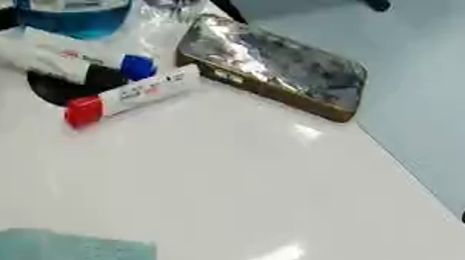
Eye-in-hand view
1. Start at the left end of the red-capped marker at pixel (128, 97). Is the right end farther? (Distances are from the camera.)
yes
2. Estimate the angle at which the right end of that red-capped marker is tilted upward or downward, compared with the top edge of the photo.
upward by 17°
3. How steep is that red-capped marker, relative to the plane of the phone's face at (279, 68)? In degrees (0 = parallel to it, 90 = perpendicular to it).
0°
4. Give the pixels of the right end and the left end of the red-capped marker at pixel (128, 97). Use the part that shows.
(199, 75) and (65, 117)
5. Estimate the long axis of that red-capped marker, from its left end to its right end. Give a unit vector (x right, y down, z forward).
[0.72, -0.15, 0.68]
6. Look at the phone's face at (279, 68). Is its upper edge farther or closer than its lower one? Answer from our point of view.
farther
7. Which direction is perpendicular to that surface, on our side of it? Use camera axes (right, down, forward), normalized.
[0.35, -0.77, -0.53]
